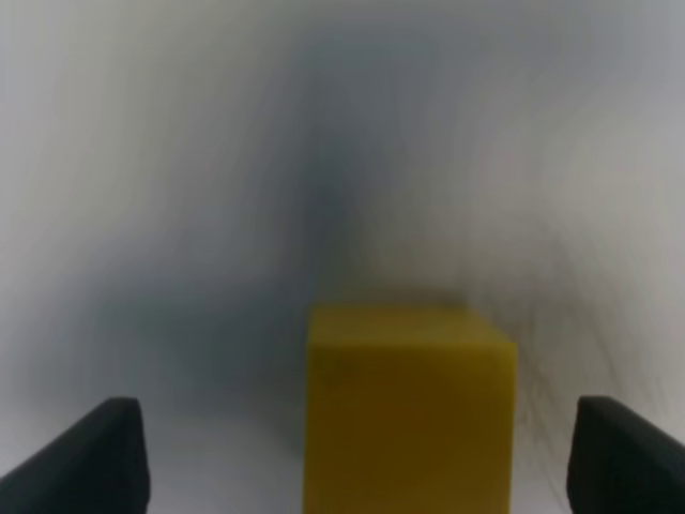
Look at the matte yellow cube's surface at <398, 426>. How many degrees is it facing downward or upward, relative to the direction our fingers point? 18 degrees up
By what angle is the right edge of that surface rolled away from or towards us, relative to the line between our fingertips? 2 degrees away
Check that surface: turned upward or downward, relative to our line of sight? down
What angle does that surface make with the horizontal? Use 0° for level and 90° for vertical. 1 degree
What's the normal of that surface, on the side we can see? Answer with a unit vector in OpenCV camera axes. (0.03, 0.08, -1.00)
